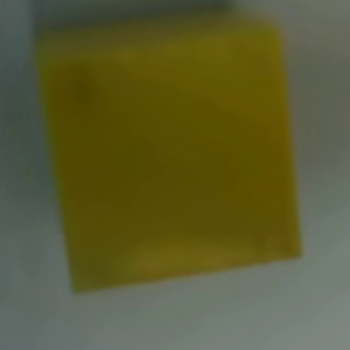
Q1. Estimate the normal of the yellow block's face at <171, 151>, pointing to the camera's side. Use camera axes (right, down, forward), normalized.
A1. [0.17, 0.20, -0.96]

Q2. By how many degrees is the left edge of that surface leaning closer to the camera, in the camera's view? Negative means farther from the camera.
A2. 10

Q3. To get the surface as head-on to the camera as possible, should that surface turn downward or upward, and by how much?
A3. Turn it upward by 11 degrees

